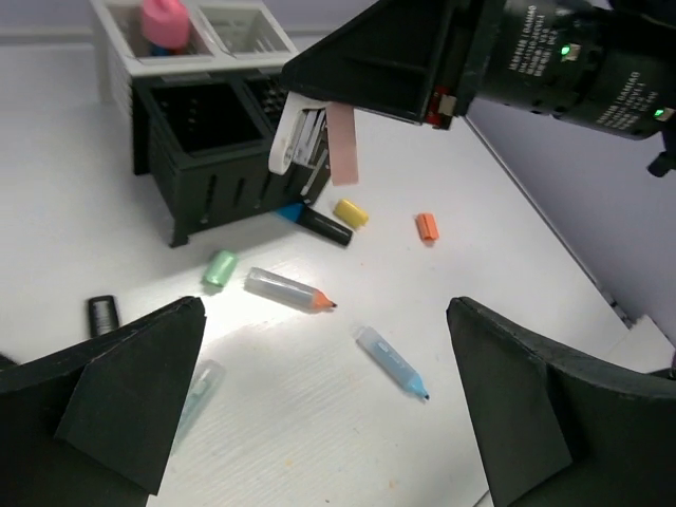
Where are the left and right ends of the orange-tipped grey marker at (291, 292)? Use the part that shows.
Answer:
(247, 277) and (335, 307)
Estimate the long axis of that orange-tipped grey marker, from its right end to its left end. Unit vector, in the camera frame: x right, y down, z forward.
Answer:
[-0.92, -0.34, -0.18]
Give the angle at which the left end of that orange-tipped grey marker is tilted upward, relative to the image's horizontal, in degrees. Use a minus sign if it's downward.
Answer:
19
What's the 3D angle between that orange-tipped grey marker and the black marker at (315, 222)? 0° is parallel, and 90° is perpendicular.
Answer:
6 degrees
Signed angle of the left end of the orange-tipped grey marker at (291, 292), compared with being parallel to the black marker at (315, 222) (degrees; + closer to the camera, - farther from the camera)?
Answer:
-2
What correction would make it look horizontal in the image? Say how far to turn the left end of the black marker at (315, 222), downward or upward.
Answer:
turn it 26 degrees downward
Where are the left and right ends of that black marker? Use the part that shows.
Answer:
(280, 204) and (350, 239)
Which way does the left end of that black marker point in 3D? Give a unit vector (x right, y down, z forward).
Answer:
[-0.88, -0.43, -0.20]
